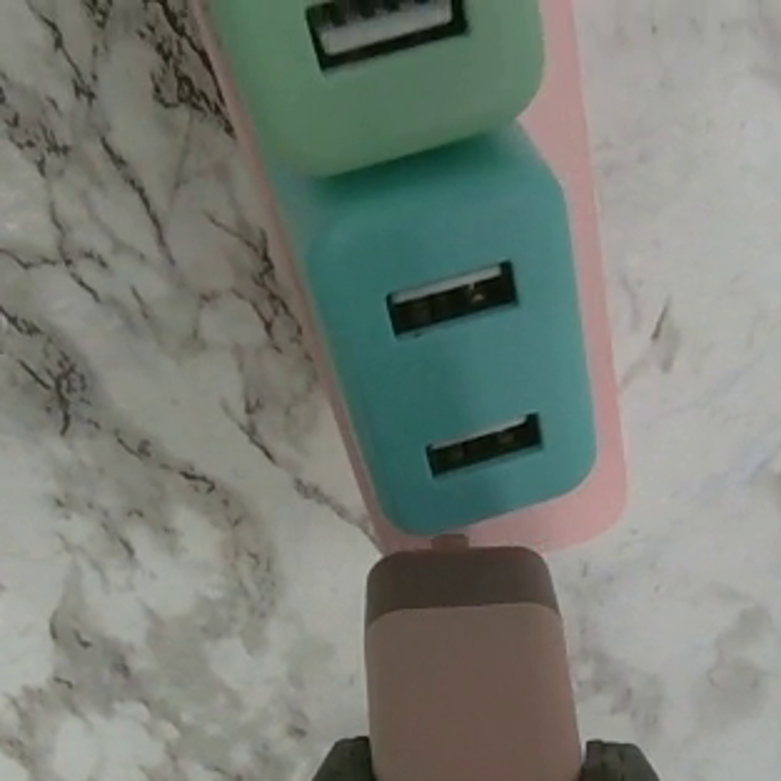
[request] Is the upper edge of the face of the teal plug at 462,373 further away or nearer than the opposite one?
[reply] nearer
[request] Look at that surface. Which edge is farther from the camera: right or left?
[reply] the right edge
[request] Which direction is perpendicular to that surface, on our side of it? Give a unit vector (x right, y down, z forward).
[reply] [0.19, 0.52, -0.84]
